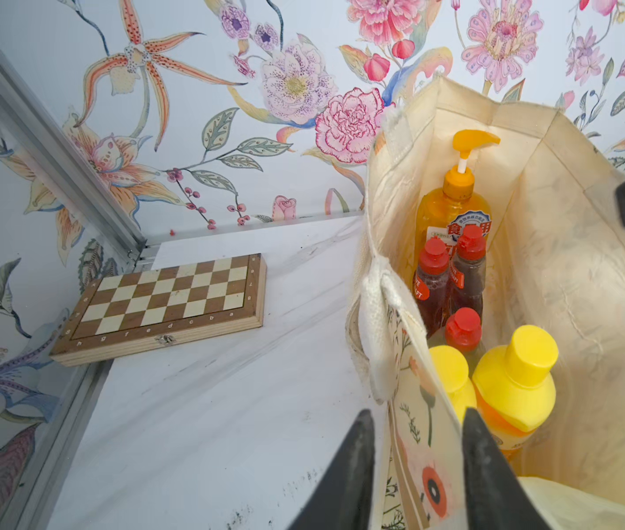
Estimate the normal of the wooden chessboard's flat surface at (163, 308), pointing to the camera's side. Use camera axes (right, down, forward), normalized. (-0.19, -0.67, -0.72)
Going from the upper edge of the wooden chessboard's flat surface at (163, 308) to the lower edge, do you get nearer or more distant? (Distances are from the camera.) nearer
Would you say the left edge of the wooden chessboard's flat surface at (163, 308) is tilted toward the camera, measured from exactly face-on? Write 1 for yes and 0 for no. 0
